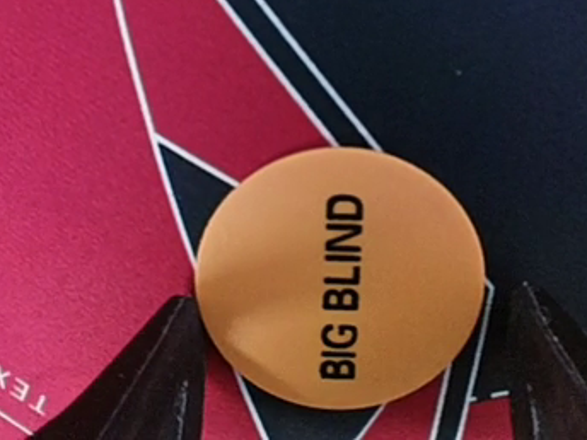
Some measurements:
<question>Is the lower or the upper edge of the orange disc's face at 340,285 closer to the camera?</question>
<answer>Upper.</answer>
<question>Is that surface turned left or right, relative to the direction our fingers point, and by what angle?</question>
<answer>1 degree right.</answer>
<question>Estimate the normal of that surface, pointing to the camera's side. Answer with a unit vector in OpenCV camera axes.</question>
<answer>x=-0.09, y=0.27, z=-0.96</answer>
